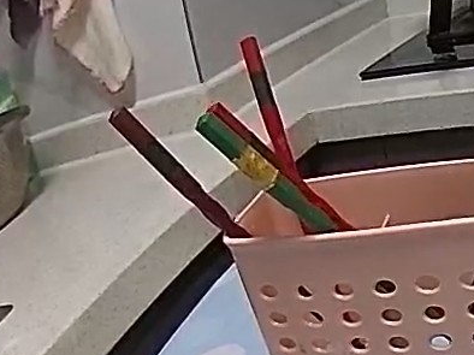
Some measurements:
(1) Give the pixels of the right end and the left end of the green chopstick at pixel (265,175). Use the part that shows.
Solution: (332,234) and (199,116)
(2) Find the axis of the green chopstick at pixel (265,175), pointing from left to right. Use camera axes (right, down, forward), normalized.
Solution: (0.73, 0.62, 0.29)
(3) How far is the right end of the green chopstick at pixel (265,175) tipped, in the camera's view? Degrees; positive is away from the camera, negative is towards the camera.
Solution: 19
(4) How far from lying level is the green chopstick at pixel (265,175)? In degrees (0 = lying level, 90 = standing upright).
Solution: 60 degrees
